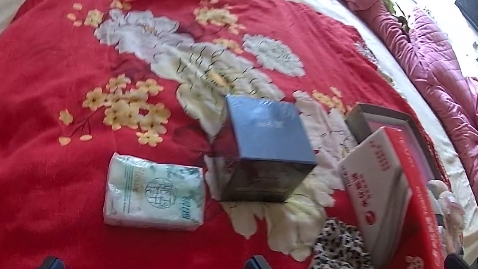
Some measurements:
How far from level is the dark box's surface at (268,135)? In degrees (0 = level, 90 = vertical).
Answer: 6°
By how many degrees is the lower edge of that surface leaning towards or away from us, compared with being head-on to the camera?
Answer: 42° towards
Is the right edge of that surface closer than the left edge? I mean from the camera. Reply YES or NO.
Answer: NO
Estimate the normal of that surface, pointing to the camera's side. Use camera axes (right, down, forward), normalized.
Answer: x=0.28, y=-0.63, z=-0.72
